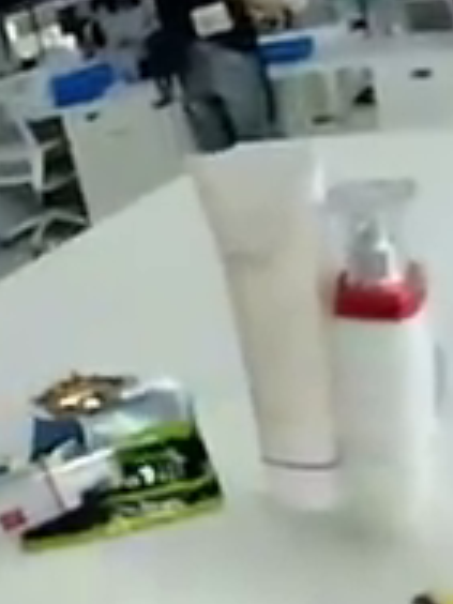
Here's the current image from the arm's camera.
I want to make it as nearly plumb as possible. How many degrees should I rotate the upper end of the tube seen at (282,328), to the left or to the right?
turn it to the left by 2°
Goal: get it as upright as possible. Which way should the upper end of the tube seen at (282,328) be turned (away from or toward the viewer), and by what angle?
turn it toward the viewer by 3°
